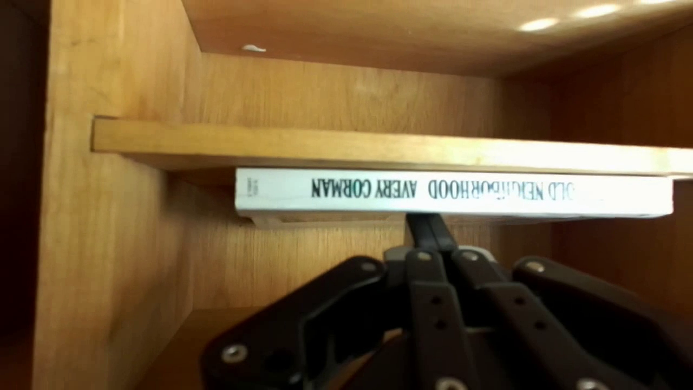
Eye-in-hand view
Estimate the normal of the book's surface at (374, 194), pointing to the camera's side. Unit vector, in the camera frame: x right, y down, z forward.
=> (0.14, 0.05, -0.99)
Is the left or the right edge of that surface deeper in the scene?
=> Right
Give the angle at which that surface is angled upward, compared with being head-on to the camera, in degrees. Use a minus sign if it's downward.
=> -3
